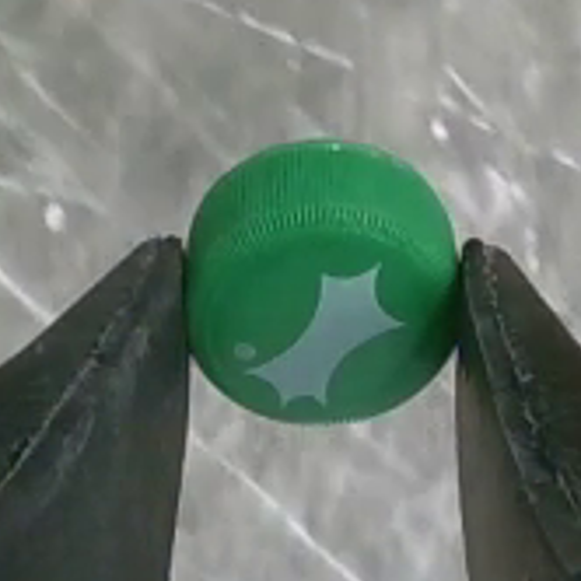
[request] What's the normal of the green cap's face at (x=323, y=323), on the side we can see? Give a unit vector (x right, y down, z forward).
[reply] [-0.02, 0.60, -0.80]
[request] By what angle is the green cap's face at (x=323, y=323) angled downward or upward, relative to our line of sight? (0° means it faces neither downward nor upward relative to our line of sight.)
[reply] Downward by 39 degrees.
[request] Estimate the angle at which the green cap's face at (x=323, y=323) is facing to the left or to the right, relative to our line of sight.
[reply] 0 degrees.
